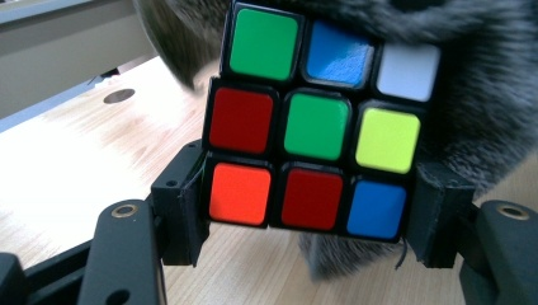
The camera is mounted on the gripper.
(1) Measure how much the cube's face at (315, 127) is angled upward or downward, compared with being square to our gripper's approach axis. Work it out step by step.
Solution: Normal (right, down, forward): [-0.03, 0.23, -0.97]
Fingers: [0.00, -0.30, 0.95]
Result: 4 deg up.
